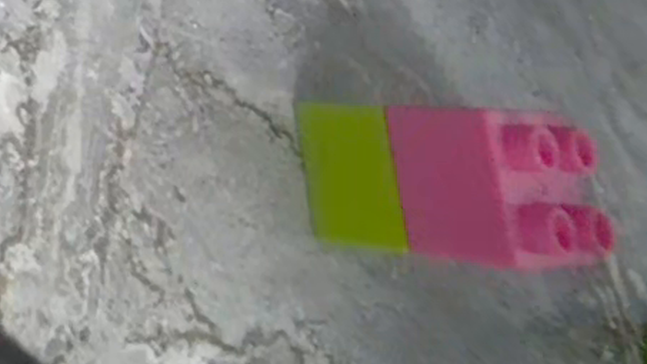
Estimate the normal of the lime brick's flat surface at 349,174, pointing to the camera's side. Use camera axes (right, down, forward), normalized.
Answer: (-0.56, 0.07, -0.82)
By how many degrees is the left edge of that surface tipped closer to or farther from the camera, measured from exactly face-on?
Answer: 33° farther
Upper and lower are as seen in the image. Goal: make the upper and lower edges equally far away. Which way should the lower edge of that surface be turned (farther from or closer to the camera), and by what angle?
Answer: Turn it 5° closer to the camera
